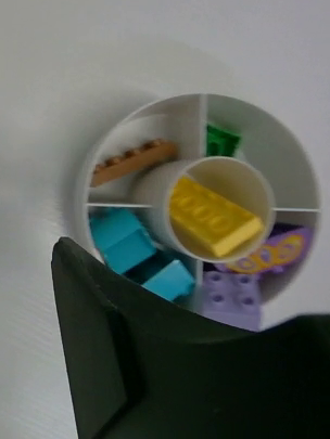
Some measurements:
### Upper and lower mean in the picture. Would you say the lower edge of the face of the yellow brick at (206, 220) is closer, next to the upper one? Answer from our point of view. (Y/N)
Y

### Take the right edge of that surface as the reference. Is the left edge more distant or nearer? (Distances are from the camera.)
More distant.

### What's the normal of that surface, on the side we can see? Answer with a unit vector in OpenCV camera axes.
x=-0.34, y=-0.69, z=-0.64

